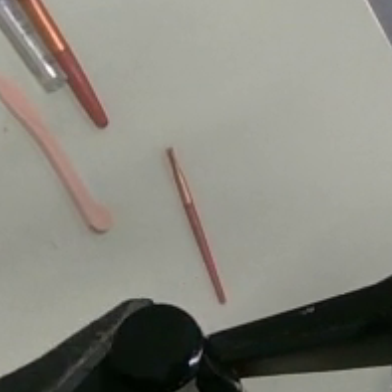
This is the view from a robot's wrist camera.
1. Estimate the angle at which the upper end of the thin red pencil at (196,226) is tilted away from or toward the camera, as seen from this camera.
6 deg away
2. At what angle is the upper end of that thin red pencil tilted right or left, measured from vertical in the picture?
19 deg left
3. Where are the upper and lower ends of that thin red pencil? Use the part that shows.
(169,147) and (223,304)
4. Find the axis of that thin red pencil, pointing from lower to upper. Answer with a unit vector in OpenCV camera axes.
(-0.32, -0.94, 0.13)
